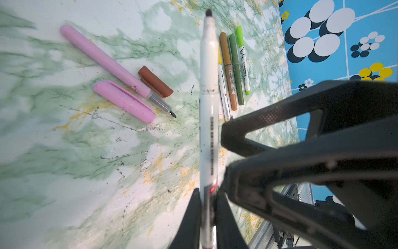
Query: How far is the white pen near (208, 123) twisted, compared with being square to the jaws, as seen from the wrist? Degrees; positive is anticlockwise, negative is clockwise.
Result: -1
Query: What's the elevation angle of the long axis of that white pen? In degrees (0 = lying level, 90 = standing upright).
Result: 18°
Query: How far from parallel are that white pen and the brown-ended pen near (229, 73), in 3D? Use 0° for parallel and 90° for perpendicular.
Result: 18°
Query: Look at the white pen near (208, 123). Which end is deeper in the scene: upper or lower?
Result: lower
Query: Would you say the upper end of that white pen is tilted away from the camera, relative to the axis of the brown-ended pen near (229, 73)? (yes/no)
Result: no
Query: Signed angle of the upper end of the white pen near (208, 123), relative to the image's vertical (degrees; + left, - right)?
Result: -1
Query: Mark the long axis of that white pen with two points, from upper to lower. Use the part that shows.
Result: (211, 9) and (206, 248)
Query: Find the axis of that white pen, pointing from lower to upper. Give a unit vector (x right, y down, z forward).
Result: x=0.00, y=-0.94, z=-0.33
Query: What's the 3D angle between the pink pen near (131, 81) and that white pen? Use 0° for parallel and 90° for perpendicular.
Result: 49°
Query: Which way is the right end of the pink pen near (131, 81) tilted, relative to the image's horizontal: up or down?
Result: down
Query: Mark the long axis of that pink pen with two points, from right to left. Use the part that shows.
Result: (177, 116) and (61, 27)
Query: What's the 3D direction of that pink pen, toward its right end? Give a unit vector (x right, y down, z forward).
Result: x=0.67, y=0.51, z=0.54
